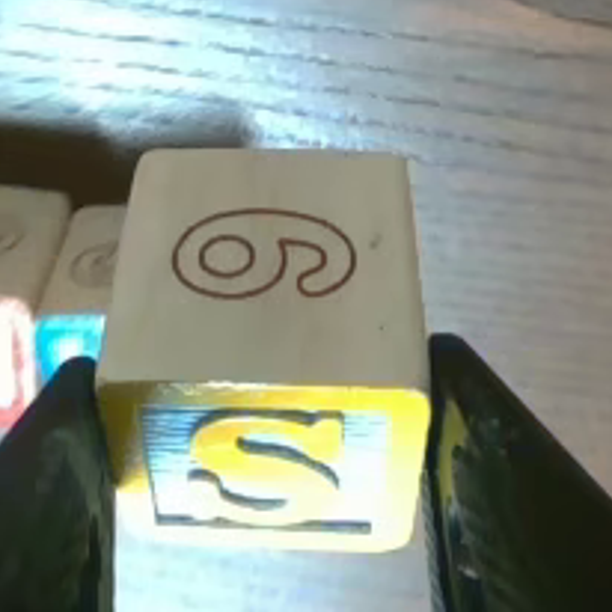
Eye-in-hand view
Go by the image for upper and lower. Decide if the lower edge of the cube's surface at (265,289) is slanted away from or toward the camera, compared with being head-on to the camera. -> Toward
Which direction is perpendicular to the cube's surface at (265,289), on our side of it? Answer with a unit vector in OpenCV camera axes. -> x=0.02, y=-0.65, z=-0.76
